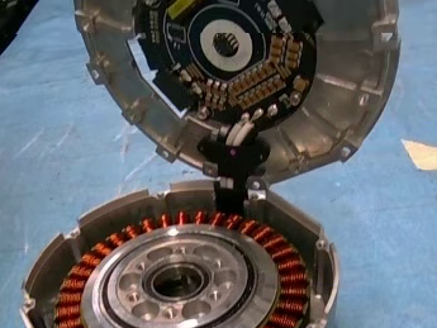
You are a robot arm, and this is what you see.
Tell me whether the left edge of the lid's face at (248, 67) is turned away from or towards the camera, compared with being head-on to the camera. away from the camera
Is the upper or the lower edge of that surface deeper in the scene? the lower edge
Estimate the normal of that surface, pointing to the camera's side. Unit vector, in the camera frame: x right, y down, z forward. [-0.35, 0.54, -0.76]
